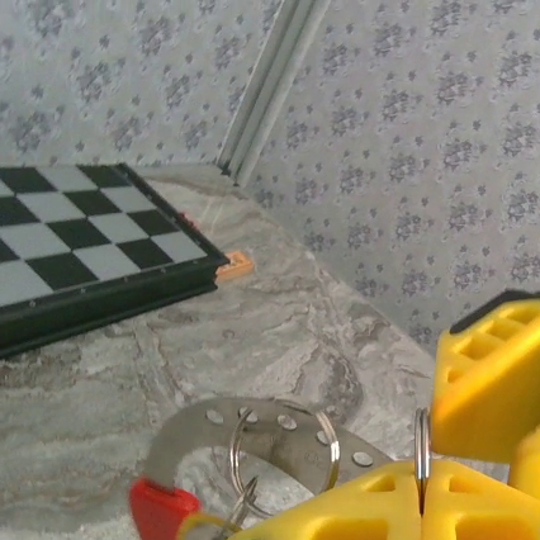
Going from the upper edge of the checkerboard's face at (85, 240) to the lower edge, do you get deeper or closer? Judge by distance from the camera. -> Closer.
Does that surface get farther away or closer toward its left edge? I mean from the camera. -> Closer.
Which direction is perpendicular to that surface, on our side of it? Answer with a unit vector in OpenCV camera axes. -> x=0.39, y=-0.74, z=-0.55
